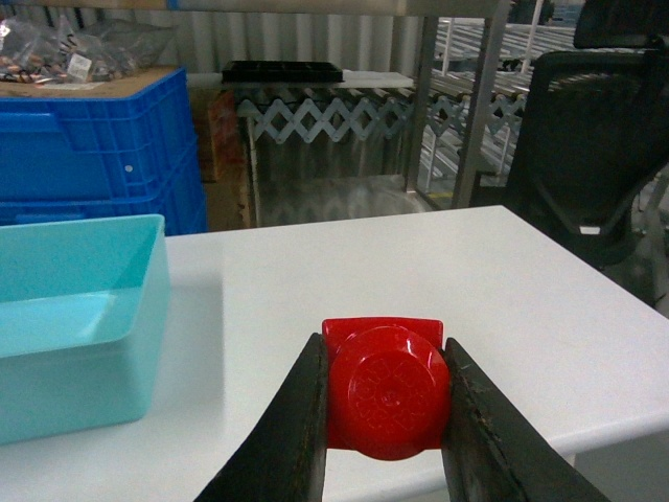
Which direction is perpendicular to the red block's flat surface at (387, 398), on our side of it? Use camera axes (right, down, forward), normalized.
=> x=-0.01, y=-0.12, z=-0.99
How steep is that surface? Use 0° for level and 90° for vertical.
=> 53 deg
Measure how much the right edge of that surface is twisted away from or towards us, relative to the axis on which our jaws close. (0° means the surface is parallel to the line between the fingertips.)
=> away from us by 1 deg
